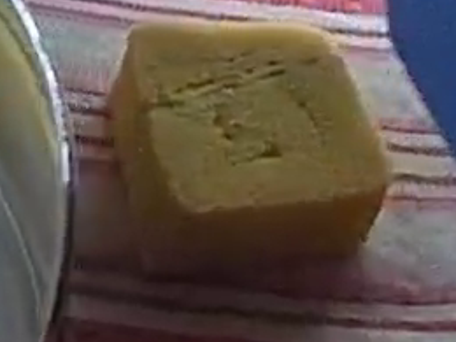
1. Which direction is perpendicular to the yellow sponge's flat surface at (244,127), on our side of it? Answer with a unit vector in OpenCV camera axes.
x=0.17, y=-0.67, z=-0.72
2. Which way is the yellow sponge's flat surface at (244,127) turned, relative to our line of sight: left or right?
Right.
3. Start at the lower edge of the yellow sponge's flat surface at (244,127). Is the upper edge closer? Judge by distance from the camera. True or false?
False.
